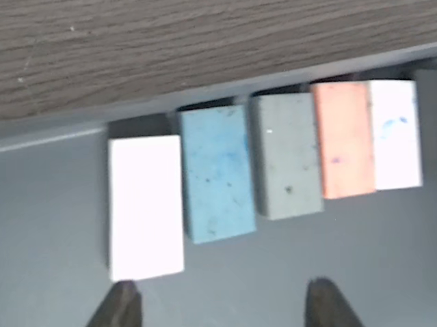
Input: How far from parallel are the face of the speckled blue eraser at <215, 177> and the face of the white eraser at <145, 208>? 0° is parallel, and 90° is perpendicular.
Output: 3°
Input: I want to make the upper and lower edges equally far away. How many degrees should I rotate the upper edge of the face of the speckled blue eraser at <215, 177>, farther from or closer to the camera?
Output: Turn it farther from the camera by 8°
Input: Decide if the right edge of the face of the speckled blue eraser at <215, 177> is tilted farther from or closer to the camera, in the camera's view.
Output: Farther
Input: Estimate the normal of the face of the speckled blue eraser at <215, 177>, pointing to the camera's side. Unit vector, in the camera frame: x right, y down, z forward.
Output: x=0.38, y=0.10, z=-0.92
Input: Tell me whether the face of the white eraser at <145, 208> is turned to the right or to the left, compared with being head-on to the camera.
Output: Right
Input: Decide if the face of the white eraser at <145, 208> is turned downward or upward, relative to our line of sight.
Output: Down
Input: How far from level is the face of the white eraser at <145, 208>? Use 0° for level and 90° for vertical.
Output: 3°
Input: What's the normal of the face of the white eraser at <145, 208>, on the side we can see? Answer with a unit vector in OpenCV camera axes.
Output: x=0.41, y=0.14, z=-0.90
